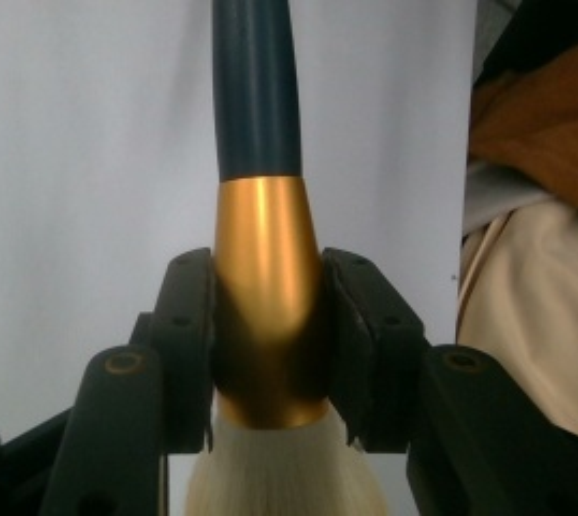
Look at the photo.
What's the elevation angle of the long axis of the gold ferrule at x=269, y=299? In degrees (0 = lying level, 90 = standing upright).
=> 14°.
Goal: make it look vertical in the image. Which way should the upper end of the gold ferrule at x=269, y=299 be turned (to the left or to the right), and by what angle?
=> Turn it 2° right.
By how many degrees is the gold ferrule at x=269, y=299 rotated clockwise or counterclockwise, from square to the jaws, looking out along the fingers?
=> 2° CCW.
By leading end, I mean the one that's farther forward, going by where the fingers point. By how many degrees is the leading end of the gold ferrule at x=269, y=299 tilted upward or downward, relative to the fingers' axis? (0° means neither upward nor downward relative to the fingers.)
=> 73° up.
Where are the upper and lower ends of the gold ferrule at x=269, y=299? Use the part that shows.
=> x=264, y=176 and x=274, y=427
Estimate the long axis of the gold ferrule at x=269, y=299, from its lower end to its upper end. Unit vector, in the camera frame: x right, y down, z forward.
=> (-0.04, -1.00, -0.01)
